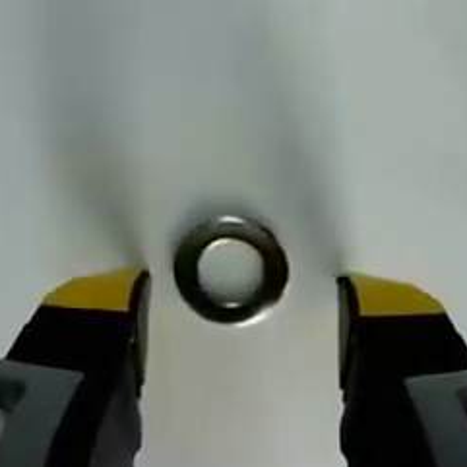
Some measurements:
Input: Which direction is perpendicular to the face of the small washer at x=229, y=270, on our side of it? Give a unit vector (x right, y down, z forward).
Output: (-0.01, 0.09, -1.00)
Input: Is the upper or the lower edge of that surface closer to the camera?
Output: upper
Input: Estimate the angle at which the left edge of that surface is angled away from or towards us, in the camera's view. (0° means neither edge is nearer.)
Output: 1 deg away
